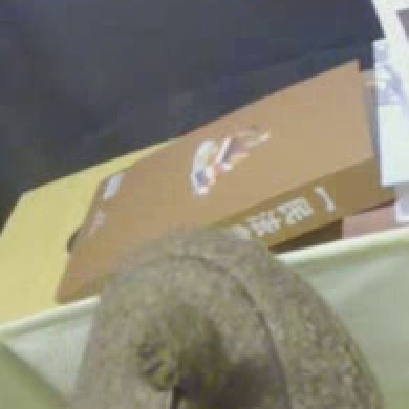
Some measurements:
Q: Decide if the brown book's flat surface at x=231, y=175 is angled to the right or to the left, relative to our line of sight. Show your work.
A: Normal (right, down, forward): (-0.56, -0.69, -0.45)
Result: left
